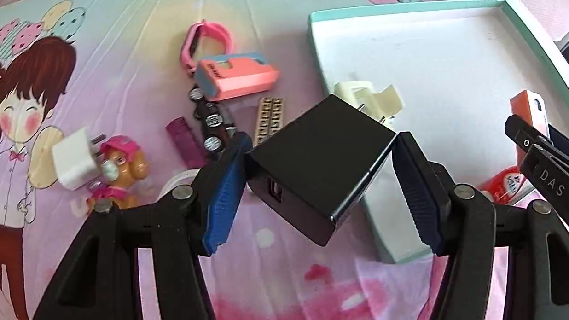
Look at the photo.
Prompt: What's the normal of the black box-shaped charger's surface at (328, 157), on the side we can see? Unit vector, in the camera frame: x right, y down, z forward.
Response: x=0.05, y=-0.59, z=-0.81

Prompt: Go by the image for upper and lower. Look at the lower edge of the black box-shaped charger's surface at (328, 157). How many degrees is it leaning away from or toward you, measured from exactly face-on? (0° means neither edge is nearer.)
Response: 37° toward me.

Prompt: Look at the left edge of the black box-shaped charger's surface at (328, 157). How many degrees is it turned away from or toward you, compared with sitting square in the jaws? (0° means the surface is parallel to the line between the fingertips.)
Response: 7° toward me.

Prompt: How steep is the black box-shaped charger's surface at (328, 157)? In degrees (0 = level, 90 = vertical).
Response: 18°.

